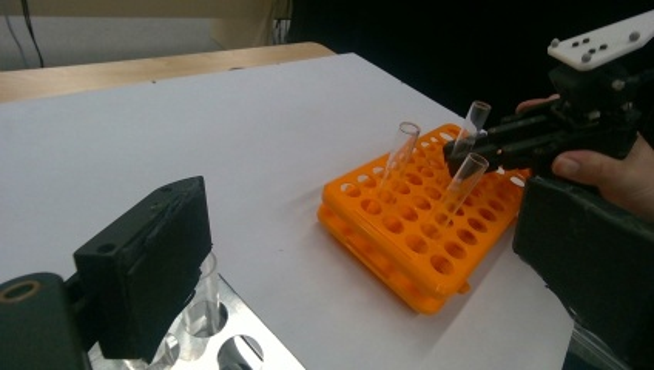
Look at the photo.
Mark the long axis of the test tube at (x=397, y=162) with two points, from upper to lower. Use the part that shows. (x=412, y=123) and (x=381, y=200)
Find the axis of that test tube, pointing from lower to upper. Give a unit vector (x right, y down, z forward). [0.11, -0.61, -0.78]
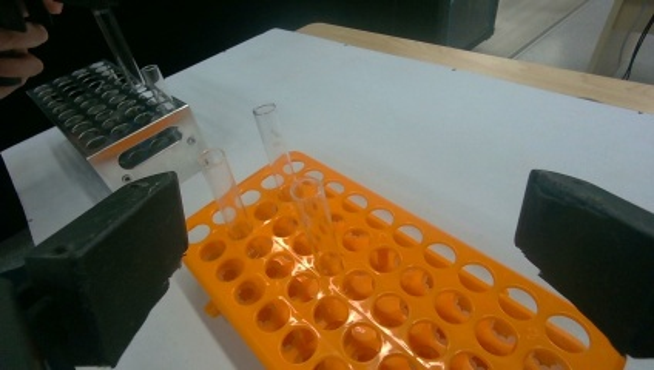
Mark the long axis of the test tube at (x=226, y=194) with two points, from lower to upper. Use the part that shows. (x=243, y=238) and (x=209, y=149)
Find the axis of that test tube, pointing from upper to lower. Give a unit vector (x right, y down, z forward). [0.04, 0.69, 0.72]
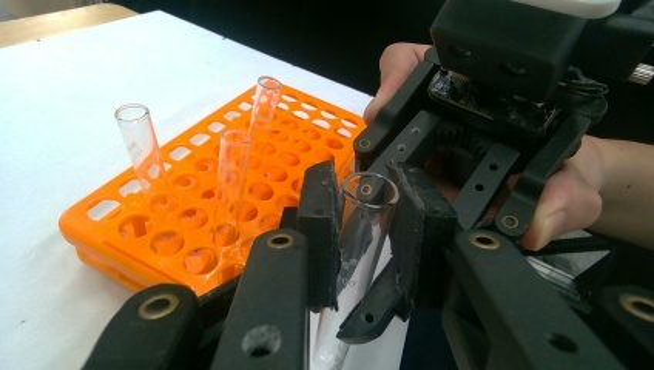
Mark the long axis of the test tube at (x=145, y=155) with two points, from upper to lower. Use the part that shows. (x=129, y=104) and (x=160, y=203)
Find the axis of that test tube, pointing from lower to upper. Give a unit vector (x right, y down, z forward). [0.23, -0.56, -0.79]
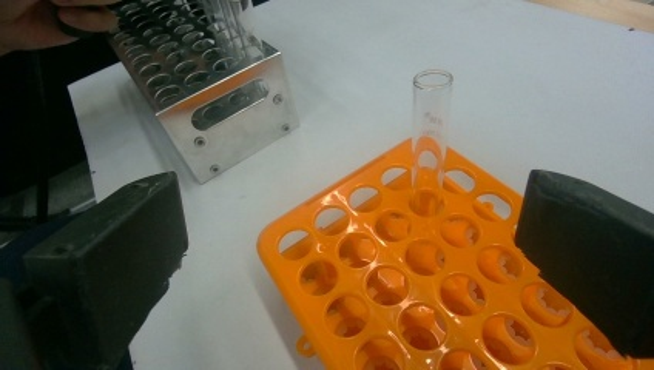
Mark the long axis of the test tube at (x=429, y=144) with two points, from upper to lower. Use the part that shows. (x=434, y=69) and (x=424, y=215)
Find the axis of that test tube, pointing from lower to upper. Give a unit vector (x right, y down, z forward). [-0.17, -0.65, -0.74]
